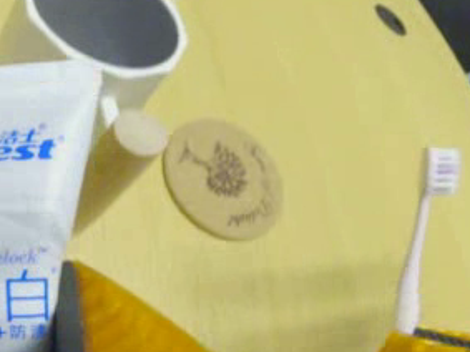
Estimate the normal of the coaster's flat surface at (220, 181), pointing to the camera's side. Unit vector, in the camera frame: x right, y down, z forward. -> [0.59, -0.43, -0.68]
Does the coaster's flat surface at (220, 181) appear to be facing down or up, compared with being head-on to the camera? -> Up
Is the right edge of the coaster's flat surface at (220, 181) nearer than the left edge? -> No
